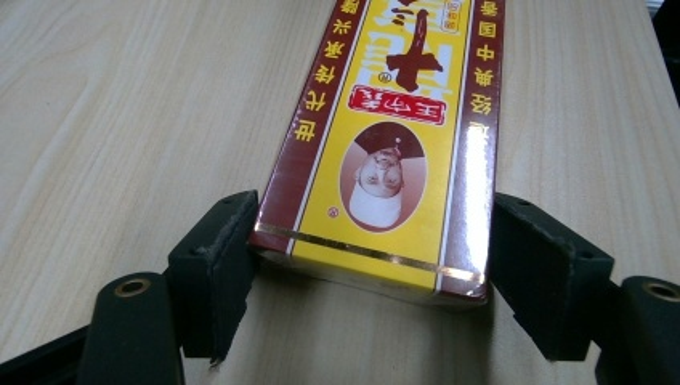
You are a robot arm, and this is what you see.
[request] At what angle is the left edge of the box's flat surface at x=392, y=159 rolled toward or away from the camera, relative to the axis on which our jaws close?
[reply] 1 degree away
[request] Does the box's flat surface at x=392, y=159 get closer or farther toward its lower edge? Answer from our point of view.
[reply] closer
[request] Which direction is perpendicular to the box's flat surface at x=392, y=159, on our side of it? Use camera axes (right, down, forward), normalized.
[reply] x=-0.01, y=-0.40, z=-0.91
